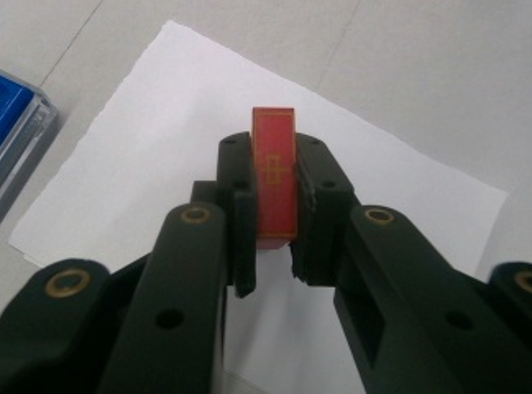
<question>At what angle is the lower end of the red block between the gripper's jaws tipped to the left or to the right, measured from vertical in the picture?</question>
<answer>Right by 4°.</answer>
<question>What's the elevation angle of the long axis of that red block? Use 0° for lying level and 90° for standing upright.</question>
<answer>12°.</answer>
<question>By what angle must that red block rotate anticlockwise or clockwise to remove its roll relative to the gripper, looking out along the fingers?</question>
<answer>Turn it clockwise by 5°.</answer>
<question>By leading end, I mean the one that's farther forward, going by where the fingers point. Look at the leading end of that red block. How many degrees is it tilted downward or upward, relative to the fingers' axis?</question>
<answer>Up by 73°.</answer>
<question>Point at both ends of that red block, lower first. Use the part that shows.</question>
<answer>column 281, row 239 and column 270, row 106</answer>
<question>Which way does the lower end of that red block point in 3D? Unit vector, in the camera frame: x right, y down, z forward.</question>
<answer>(0.08, 1.00, 0.01)</answer>
